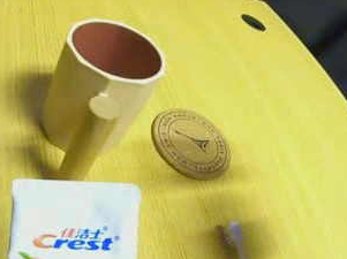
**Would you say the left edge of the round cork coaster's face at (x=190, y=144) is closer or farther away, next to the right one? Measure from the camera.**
closer

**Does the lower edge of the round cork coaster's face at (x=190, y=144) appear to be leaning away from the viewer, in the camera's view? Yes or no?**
no

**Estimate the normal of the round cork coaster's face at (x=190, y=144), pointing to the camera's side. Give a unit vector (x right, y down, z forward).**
[0.47, -0.57, -0.68]

